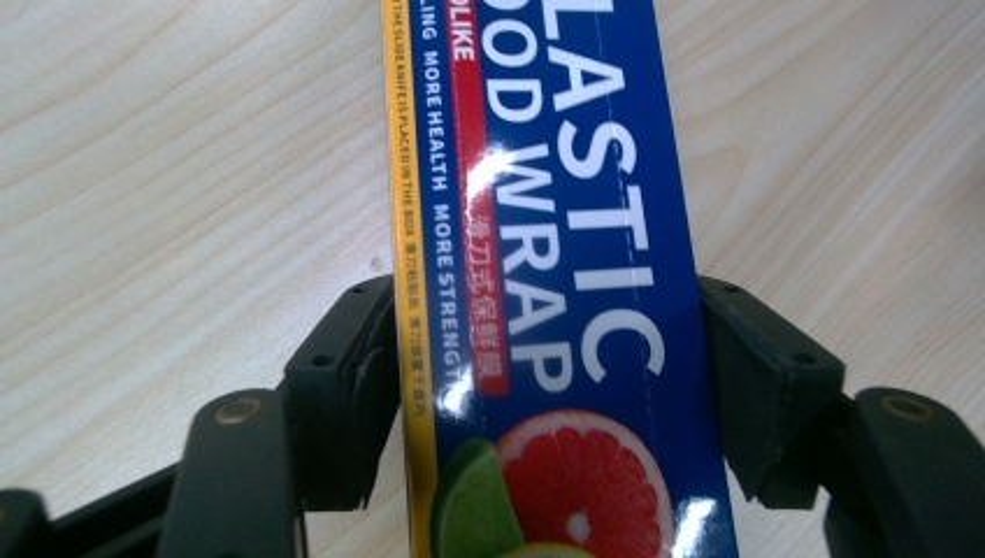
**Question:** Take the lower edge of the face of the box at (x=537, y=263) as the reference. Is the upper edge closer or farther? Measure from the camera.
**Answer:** Farther

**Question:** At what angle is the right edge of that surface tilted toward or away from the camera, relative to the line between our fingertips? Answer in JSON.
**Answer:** {"direction": "away", "degrees": 3}

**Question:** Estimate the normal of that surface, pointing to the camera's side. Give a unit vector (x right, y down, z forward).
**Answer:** x=0.06, y=-0.23, z=-0.97

